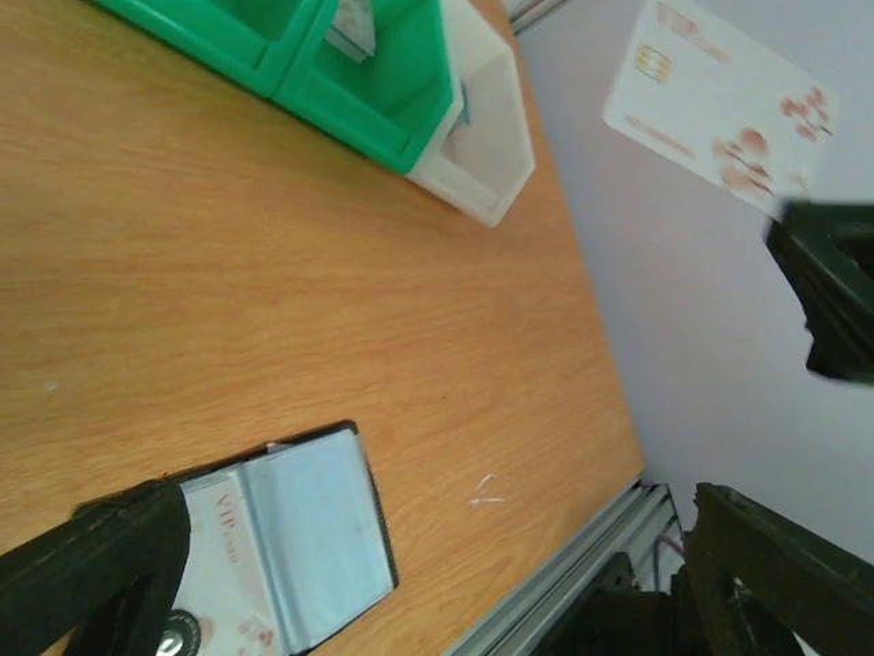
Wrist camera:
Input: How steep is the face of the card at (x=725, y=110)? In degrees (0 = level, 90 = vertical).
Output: 41°
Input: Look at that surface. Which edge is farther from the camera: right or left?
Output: the right edge
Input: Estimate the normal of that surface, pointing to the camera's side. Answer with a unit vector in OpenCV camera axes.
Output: x=0.27, y=0.06, z=-0.96
